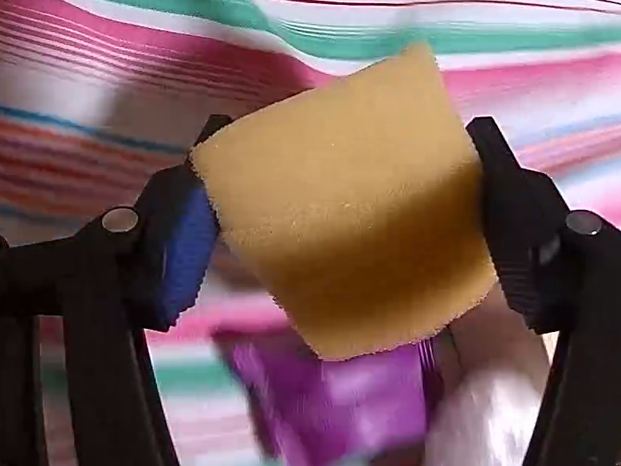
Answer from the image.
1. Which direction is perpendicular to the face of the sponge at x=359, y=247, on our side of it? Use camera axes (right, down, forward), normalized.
x=0.05, y=0.55, z=-0.83
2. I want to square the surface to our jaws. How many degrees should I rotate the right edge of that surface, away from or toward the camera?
Turn it 7° toward the camera
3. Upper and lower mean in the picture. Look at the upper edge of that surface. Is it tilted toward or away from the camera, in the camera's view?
Toward
